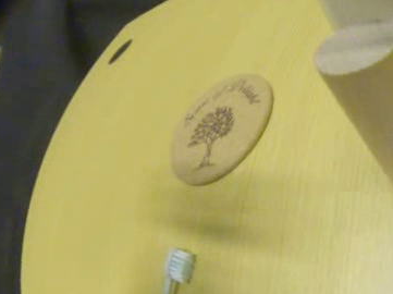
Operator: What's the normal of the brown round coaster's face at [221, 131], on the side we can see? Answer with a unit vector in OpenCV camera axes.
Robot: [-0.69, -0.42, -0.59]
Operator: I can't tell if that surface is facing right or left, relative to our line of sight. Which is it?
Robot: Left
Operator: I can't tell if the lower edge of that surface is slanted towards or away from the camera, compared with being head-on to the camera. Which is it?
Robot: Towards
